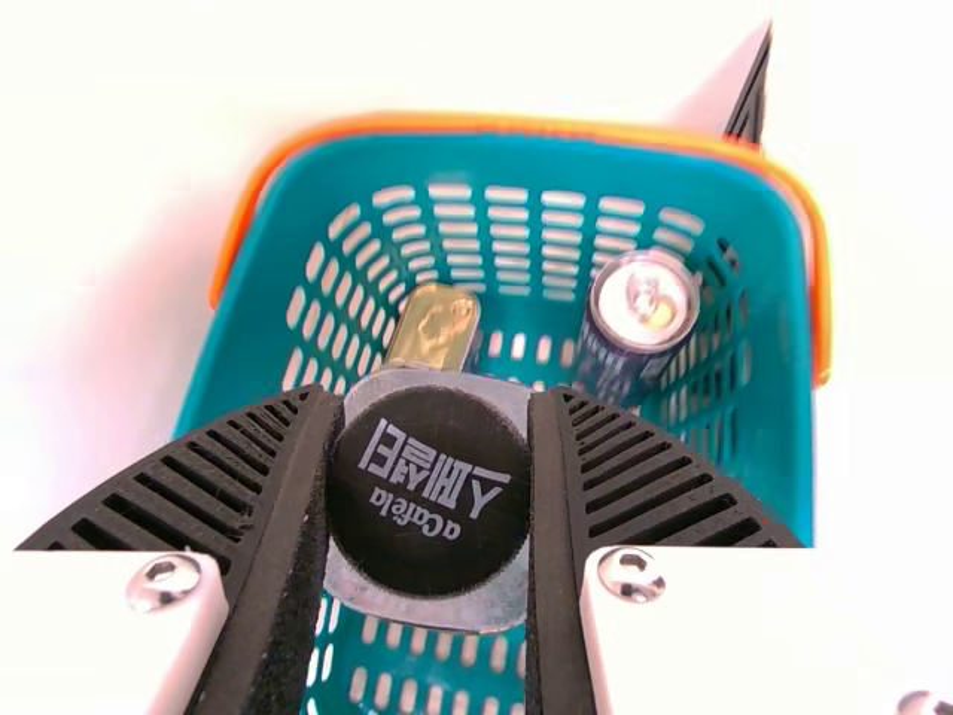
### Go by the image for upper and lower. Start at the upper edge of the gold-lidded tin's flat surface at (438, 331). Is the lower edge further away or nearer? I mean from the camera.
nearer

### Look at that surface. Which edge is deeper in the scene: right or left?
left

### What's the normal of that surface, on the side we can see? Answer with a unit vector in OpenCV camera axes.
[-0.13, -0.33, -0.93]

